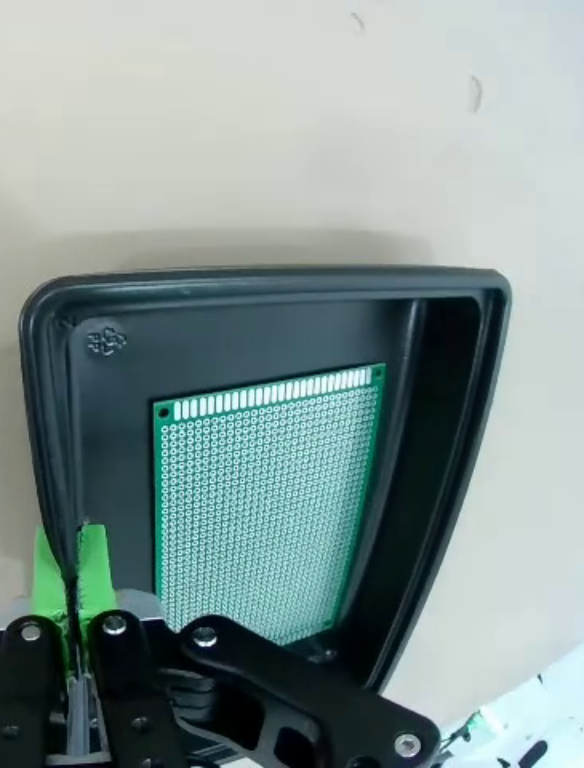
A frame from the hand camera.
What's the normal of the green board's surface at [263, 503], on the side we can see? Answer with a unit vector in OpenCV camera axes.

(0.50, 0.36, -0.79)

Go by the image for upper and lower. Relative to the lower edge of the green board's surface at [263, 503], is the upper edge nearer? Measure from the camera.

yes

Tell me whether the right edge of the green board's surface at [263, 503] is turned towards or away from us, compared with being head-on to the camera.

away from us

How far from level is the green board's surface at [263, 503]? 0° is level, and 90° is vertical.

2°

